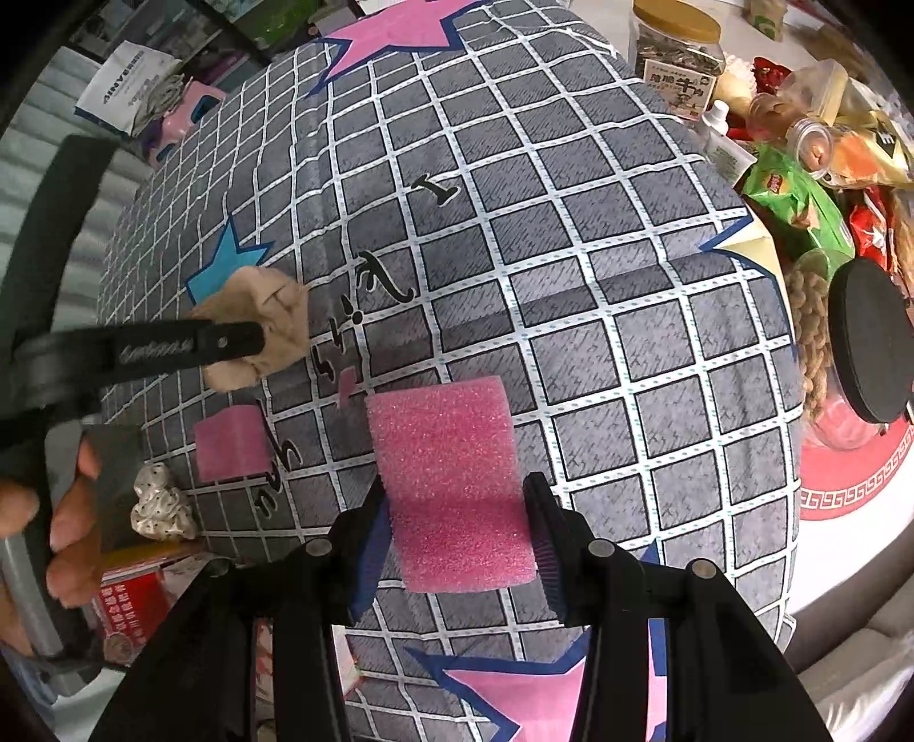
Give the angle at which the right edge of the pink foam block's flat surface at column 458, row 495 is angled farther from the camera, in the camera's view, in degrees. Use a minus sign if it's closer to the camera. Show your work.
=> Normal (right, down, forward): [-0.12, -0.06, -0.99]
Result: -7
